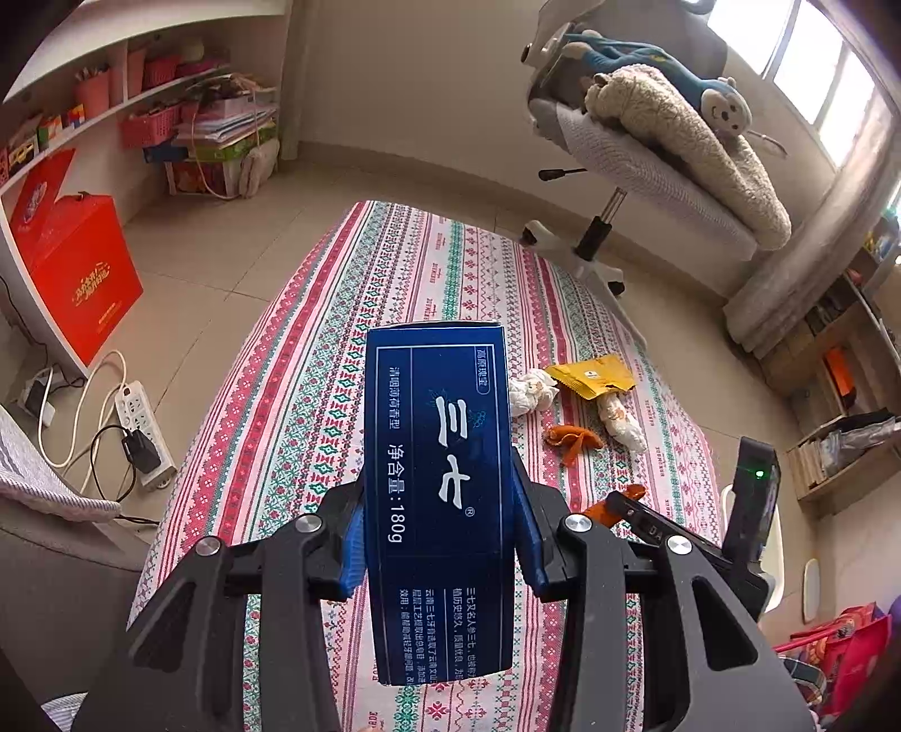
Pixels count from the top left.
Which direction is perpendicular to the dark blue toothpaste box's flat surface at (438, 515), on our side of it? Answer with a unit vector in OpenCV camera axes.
(0.03, -0.24, -0.97)
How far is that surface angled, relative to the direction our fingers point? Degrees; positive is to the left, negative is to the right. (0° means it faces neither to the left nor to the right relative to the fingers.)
0
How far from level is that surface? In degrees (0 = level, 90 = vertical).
25 deg
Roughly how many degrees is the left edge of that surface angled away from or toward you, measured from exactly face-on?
0 deg
